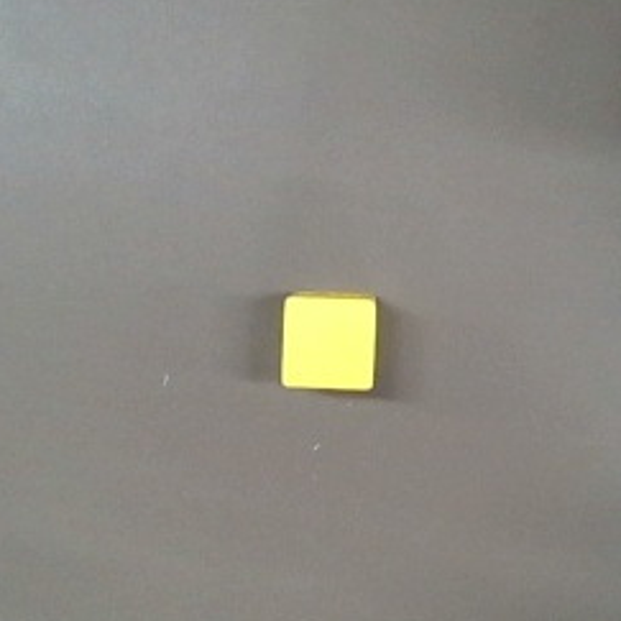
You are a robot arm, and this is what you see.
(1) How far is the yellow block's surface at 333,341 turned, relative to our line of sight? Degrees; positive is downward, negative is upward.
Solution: 5
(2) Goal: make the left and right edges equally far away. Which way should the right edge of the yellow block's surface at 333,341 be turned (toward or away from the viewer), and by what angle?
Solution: 0 degrees.
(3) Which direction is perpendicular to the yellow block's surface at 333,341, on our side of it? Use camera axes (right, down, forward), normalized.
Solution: [-0.03, 0.06, -1.00]
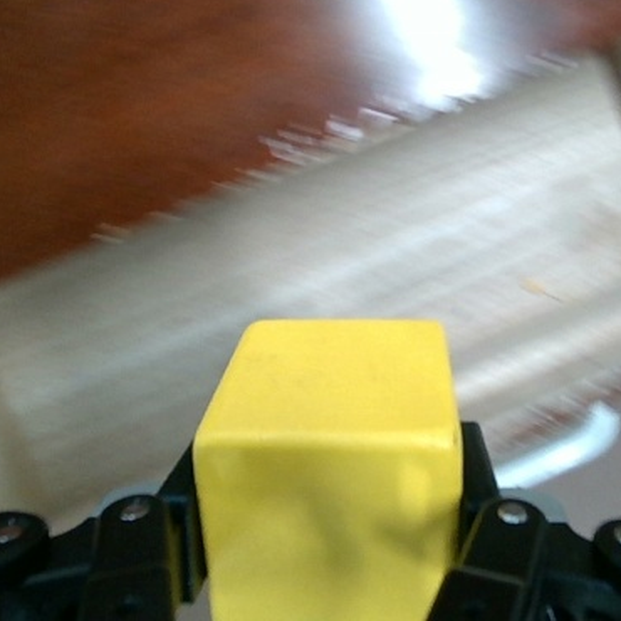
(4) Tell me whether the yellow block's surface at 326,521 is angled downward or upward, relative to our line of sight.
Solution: Down.
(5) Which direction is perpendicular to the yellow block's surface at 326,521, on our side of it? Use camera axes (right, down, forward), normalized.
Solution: [-0.14, 0.37, -0.92]
